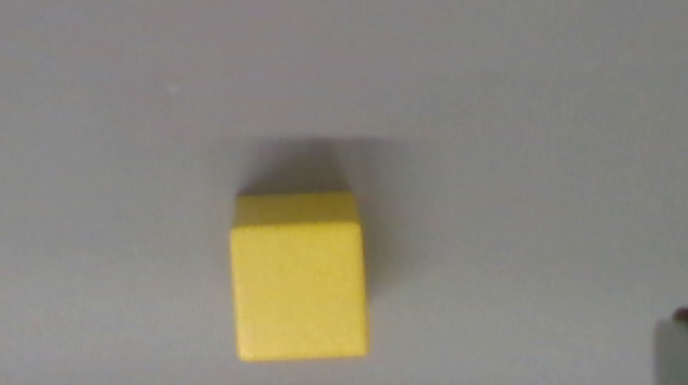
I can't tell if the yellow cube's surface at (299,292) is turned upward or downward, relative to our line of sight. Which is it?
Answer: down
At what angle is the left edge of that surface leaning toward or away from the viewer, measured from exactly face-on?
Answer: toward by 1°
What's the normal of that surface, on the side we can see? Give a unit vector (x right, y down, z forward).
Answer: [0.05, 0.21, -0.98]
